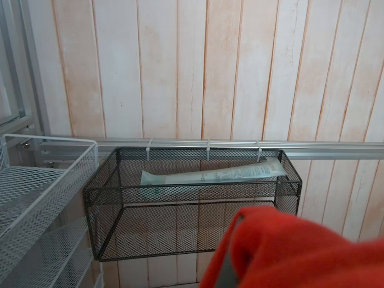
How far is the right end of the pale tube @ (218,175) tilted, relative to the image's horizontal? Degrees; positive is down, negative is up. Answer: -6
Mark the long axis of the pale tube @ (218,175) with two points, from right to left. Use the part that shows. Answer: (286,168) and (140,182)
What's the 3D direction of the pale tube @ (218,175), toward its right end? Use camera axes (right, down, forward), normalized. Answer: [1.00, -0.03, 0.00]
